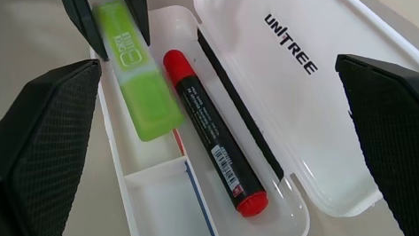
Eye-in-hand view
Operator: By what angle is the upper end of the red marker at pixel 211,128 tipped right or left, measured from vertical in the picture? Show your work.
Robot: Ends: upper 170,50; lower 257,214
Result: left by 28 degrees
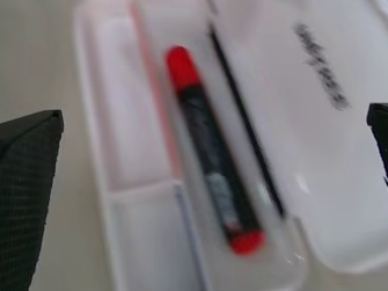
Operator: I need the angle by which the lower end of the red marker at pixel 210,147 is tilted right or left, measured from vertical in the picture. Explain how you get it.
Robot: Ends: lower 249,253; upper 173,47
Result: right by 21 degrees
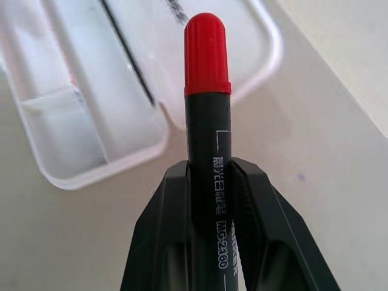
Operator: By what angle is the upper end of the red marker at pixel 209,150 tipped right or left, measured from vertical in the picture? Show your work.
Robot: Ends: upper 204,13; lower 214,290
Result: left by 2 degrees
